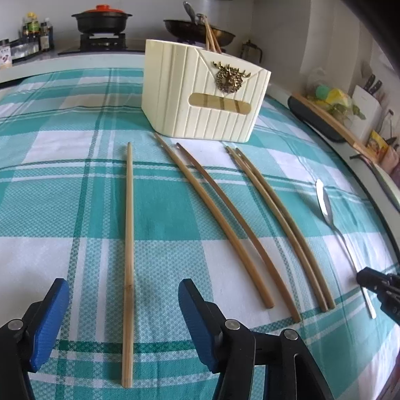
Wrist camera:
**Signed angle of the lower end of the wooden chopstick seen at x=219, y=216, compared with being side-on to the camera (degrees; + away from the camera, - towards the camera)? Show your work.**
Ends: lower x=271, y=307; upper x=154, y=133
Axis, upper to lower (right, down, forward): [0.49, 0.70, -0.52]
Result: -32

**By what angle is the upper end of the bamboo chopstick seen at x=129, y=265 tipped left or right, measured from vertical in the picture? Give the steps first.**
Ends: upper x=129, y=142; lower x=127, y=387
Result: 1 deg right.

